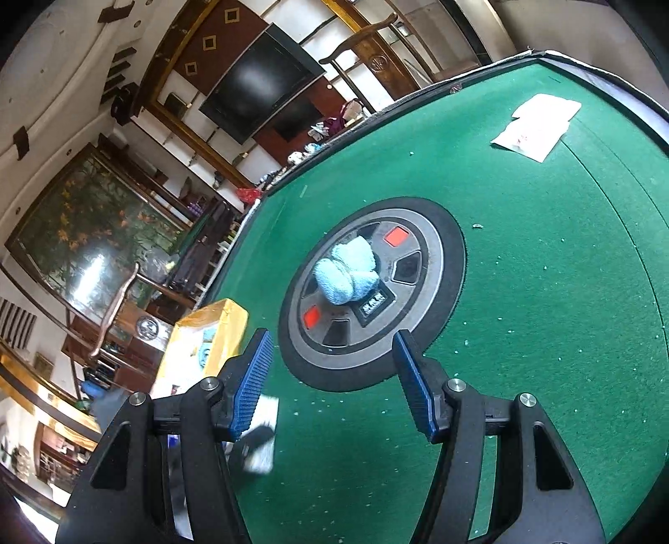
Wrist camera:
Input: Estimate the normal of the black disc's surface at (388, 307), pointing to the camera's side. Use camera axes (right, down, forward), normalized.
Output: (-0.63, -0.54, -0.56)
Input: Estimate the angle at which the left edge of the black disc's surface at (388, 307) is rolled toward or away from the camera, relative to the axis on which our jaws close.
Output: 40 deg away from the camera.
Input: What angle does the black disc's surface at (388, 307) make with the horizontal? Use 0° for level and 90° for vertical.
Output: 0 deg.
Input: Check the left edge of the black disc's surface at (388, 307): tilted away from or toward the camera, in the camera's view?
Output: Away from the camera.
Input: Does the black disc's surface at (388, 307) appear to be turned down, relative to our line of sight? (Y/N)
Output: N
